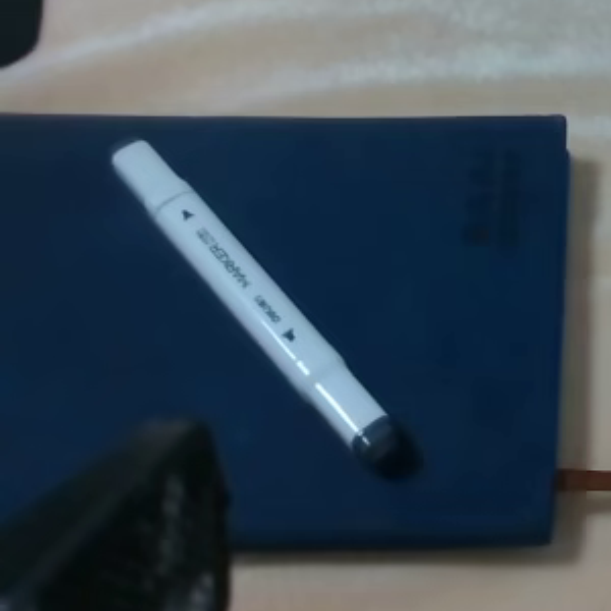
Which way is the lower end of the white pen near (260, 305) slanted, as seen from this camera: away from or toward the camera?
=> toward
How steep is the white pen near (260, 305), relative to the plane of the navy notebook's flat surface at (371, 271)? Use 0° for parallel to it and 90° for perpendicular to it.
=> 0 degrees
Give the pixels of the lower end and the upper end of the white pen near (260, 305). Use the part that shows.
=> (389, 458) and (123, 145)
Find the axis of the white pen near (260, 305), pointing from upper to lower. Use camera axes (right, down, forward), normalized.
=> x=0.54, y=0.64, z=-0.55
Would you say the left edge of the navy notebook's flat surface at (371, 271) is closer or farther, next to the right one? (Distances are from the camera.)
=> farther
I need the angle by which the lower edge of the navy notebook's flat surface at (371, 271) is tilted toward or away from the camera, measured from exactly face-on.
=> toward by 33 degrees
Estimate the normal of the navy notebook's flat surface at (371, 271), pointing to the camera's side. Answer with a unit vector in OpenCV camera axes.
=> x=-0.23, y=-0.51, z=-0.83
